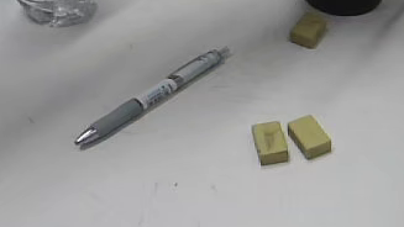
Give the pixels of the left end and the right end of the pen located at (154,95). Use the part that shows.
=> (76,145) and (227,47)
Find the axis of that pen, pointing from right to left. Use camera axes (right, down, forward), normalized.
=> x=-0.71, y=0.54, z=-0.45
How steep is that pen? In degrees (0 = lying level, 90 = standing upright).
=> 0°
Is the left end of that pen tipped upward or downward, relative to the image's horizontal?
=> down
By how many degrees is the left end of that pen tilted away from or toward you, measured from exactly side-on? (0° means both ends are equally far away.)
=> 25° toward
